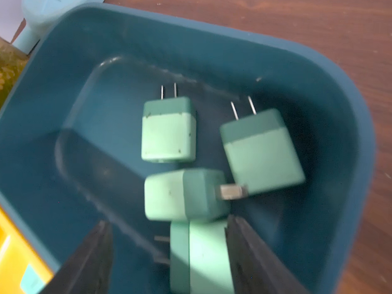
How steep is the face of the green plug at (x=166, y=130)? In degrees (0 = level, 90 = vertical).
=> 3°
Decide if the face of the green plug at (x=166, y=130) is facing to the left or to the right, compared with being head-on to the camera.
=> Left
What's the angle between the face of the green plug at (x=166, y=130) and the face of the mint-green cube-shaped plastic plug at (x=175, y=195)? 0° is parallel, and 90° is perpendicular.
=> 7°
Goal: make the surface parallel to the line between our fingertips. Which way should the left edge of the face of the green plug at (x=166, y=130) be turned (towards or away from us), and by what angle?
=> Turn it towards us by 23°
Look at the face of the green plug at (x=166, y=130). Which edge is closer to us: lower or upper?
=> Lower
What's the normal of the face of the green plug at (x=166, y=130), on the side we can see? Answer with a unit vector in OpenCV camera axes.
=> x=-0.25, y=-0.20, z=-0.95
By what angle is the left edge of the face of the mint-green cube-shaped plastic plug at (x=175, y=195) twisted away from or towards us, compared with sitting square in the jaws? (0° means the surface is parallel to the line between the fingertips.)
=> Away by 26°
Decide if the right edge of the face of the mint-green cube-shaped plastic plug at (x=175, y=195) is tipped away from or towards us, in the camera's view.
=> Towards
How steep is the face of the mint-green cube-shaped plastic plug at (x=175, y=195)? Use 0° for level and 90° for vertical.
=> 10°
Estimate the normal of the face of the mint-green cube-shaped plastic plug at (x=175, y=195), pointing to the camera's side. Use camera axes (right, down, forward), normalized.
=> x=-0.30, y=-0.08, z=-0.95
